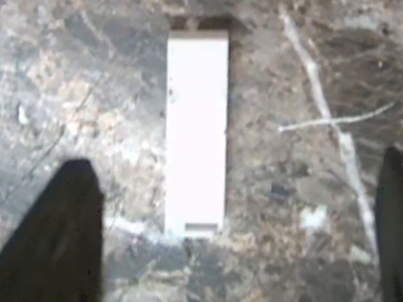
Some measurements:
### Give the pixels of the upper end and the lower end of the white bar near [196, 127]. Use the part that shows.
[198, 29] and [193, 236]

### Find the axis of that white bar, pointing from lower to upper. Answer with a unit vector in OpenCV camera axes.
[0.01, -0.88, -0.48]

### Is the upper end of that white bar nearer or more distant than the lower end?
Nearer.

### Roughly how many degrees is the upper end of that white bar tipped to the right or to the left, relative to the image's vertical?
To the right by 1°.

